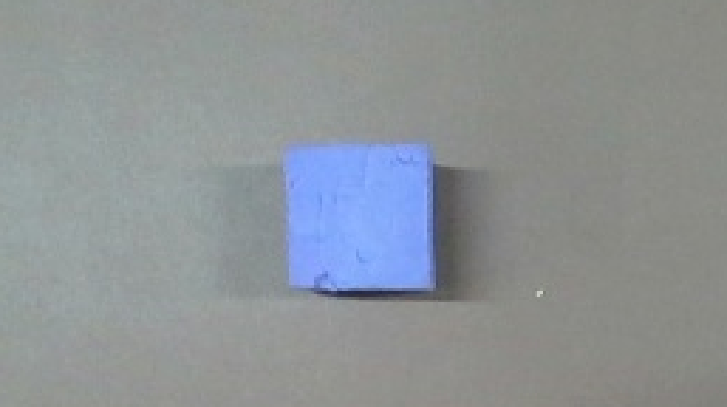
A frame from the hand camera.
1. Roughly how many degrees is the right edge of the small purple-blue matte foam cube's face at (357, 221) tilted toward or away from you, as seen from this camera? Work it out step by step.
Normal (right, down, forward): (-0.08, -0.08, -0.99)
Result: toward me by 5 degrees
